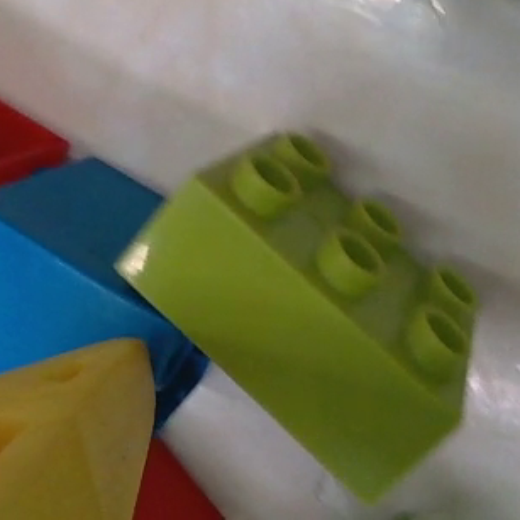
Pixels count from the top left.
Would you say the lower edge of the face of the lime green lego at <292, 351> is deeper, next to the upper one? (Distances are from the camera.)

Yes.

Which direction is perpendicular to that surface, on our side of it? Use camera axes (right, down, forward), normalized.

[-0.34, 0.34, -0.88]

